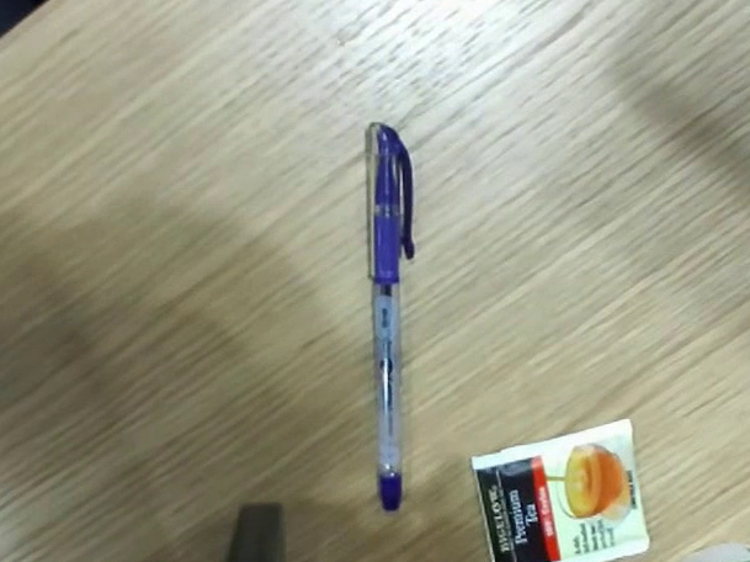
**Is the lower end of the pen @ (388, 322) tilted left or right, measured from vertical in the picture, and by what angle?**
0°

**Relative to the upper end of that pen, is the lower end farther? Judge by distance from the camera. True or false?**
True

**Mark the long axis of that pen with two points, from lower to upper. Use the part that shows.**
(388, 510) and (387, 123)

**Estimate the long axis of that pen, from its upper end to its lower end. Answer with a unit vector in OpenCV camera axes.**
(0.01, 1.00, 0.10)

